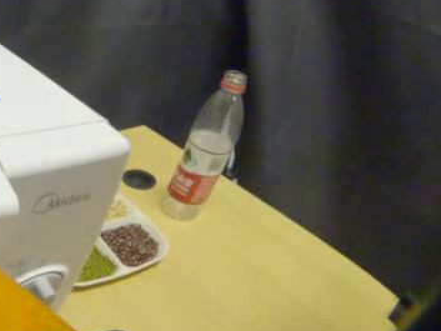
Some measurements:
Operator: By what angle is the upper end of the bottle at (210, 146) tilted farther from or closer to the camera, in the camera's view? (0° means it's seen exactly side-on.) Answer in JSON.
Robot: {"direction": "closer", "degrees": 21}
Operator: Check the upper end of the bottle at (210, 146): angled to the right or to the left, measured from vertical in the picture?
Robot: Right.
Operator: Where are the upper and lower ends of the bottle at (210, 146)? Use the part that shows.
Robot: (237, 71) and (174, 218)
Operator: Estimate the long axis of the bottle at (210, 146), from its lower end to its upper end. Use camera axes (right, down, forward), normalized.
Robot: [0.36, -0.85, -0.38]
